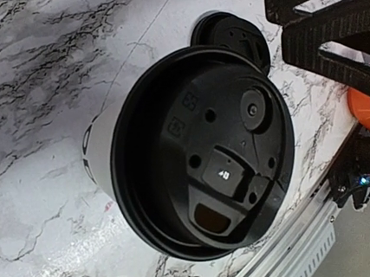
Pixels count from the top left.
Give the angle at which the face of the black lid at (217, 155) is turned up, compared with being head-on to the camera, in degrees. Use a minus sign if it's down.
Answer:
-4
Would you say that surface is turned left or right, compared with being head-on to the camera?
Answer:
right
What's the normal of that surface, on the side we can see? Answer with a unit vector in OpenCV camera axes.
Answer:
(0.51, 0.01, -0.86)
